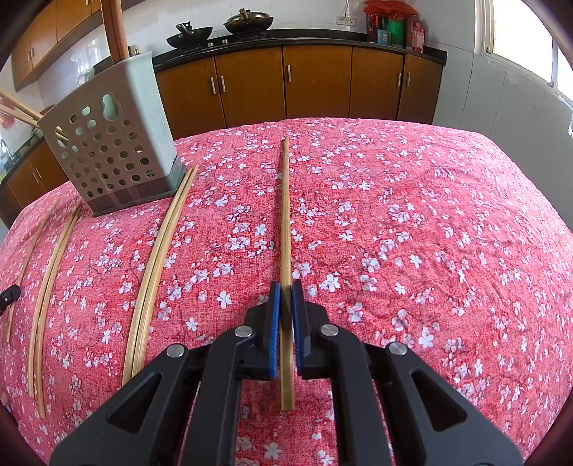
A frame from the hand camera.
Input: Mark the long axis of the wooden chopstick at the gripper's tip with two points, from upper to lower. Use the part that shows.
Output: (285,136) and (286,410)
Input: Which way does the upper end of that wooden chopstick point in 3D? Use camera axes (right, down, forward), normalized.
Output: x=-0.01, y=-0.77, z=0.64
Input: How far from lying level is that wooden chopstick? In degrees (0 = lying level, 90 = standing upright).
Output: 1 deg
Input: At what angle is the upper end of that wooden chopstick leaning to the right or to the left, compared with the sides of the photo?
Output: 0 deg
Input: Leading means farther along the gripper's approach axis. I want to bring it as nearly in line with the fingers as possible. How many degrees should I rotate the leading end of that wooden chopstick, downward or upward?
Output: turn it down by 36 deg
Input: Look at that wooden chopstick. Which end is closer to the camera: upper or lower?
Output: lower
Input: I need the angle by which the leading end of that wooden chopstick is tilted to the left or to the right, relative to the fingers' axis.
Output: 0 deg
